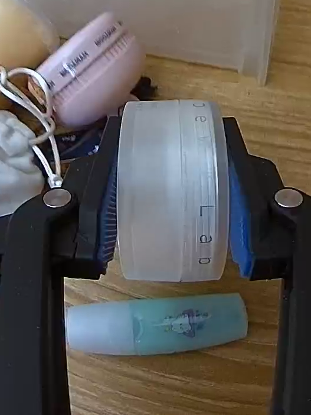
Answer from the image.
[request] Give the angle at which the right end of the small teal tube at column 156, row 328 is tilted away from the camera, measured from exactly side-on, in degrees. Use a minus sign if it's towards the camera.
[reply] -8
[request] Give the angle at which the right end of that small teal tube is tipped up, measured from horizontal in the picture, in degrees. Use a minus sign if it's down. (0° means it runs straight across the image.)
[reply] 7
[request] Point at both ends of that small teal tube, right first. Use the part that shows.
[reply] column 246, row 311 and column 65, row 334
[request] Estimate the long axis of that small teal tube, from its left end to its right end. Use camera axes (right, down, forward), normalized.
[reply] x=0.98, y=-0.18, z=-0.07
